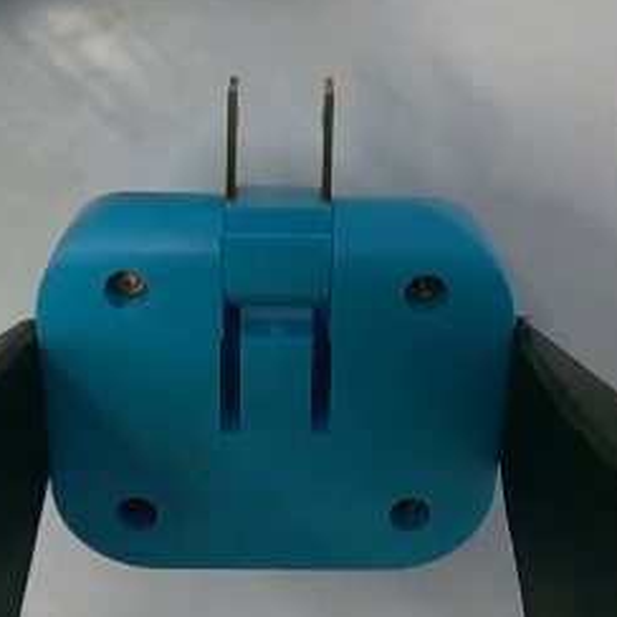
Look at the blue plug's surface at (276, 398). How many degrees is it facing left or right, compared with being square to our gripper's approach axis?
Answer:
1° right.
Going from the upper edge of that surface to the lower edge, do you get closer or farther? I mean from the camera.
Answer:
Farther.
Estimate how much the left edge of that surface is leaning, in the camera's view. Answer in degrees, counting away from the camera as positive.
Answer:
1
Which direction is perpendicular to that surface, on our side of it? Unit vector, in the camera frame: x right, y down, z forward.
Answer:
(0.01, 0.40, -0.92)
